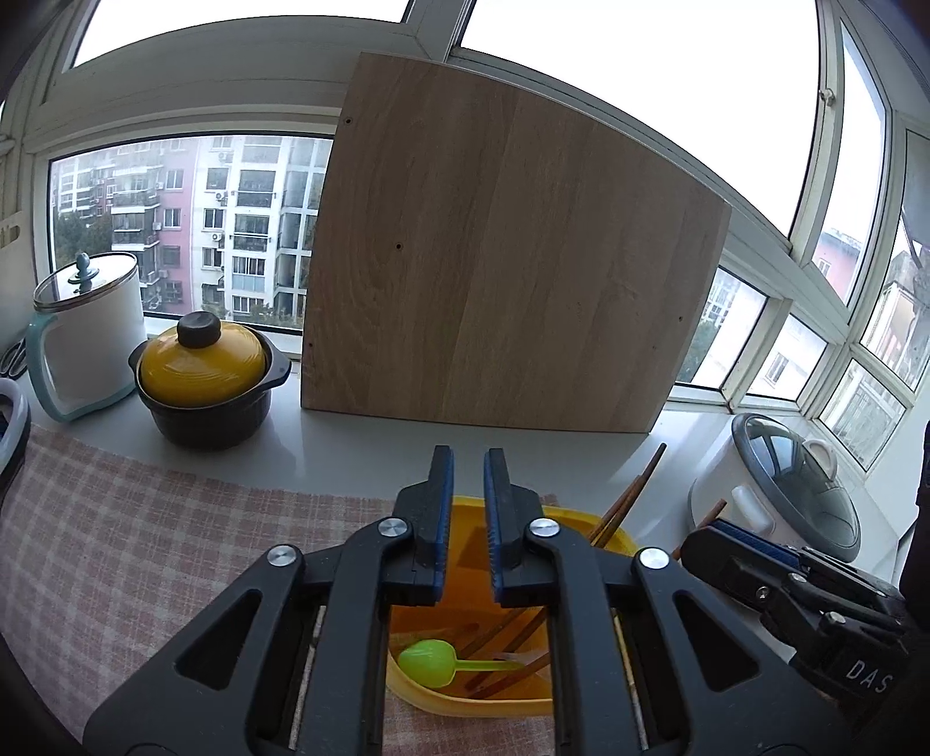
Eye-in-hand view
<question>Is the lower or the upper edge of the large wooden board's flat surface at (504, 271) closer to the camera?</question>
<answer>The upper edge.</answer>
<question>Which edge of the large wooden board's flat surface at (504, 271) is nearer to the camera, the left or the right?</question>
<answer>The left edge.</answer>
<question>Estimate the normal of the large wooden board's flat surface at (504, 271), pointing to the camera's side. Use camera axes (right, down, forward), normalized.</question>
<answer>(0.21, 0.46, -0.86)</answer>
